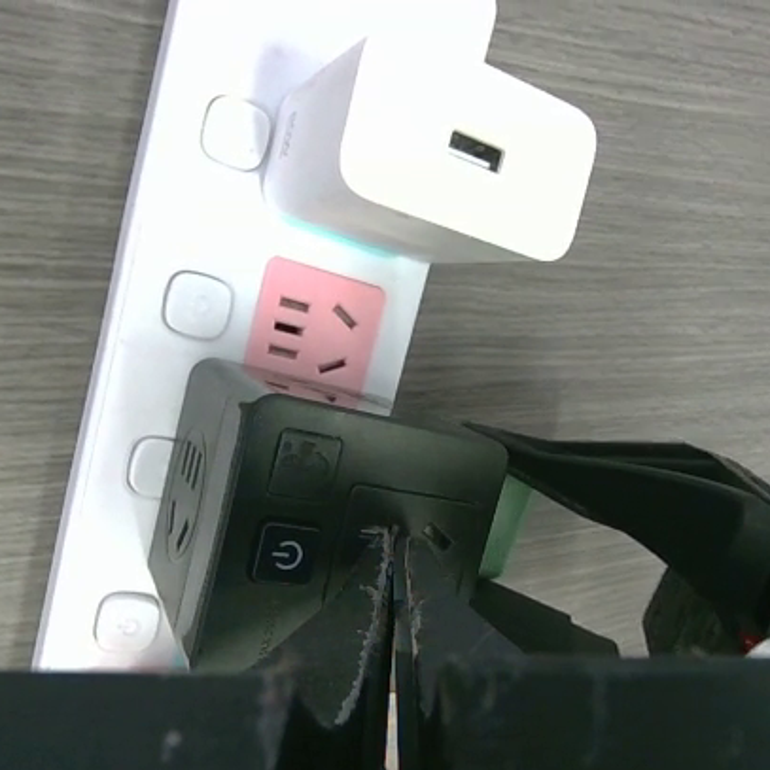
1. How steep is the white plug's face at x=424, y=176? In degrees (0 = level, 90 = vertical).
6°
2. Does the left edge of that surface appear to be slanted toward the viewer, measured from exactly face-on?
Yes
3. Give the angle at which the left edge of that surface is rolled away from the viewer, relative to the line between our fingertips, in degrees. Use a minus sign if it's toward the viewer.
-19
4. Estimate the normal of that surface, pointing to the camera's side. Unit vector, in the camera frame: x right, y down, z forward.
x=0.31, y=0.20, z=-0.93
